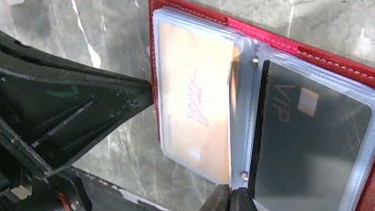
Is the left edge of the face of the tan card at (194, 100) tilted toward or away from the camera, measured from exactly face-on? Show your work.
Normal (right, down, forward): x=-0.72, y=0.34, z=-0.61
Result: away from the camera

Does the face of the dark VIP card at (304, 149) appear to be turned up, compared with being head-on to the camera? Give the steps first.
Normal (right, down, forward): x=-0.75, y=0.32, z=-0.57
Result: no

